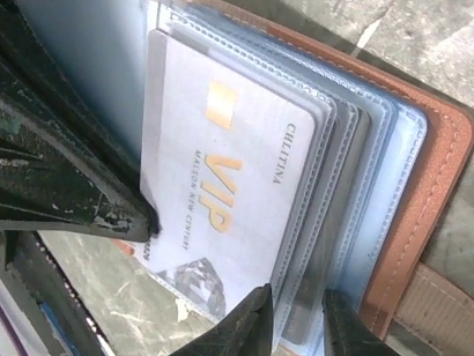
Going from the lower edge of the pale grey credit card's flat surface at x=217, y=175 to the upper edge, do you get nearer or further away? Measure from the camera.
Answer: nearer
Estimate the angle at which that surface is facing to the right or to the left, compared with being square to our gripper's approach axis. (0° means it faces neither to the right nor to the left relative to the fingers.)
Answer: to the left by 34 degrees
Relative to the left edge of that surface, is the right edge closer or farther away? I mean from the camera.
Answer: closer
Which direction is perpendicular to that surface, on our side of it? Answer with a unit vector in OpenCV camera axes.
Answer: (-0.64, 0.32, -0.69)
